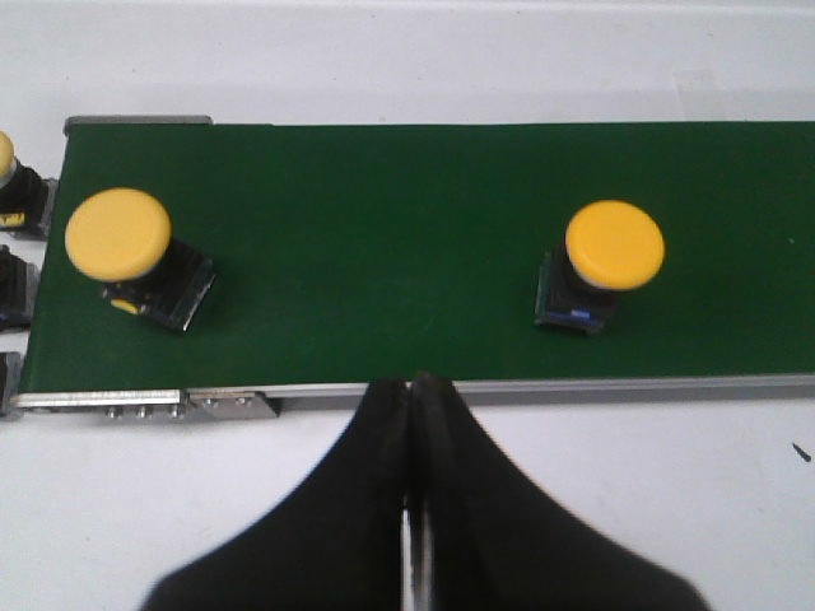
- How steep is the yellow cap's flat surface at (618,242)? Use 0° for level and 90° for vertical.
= 3 degrees
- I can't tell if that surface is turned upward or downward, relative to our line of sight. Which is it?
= Up
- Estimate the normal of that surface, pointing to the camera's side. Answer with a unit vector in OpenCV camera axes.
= [-0.02, -0.31, -0.95]
